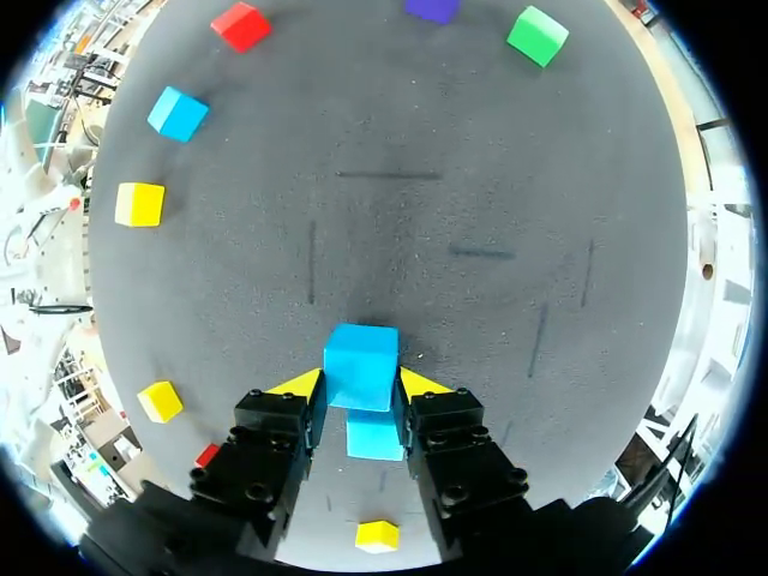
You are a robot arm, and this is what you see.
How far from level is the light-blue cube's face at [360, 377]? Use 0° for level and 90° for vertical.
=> 2°
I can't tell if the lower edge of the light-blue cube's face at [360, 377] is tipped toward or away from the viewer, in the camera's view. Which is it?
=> away
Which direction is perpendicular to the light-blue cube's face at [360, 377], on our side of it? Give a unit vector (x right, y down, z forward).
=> [-0.03, 0.18, -0.98]
